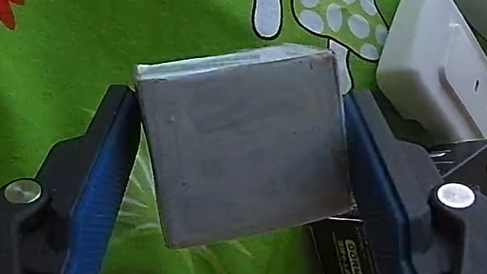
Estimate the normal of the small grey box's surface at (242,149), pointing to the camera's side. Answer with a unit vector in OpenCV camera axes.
[0.16, 0.23, -0.96]
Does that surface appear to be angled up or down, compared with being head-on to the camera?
Down
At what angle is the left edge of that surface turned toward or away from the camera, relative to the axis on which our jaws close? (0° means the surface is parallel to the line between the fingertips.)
8 deg toward the camera
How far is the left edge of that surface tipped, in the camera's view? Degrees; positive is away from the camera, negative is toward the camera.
-10
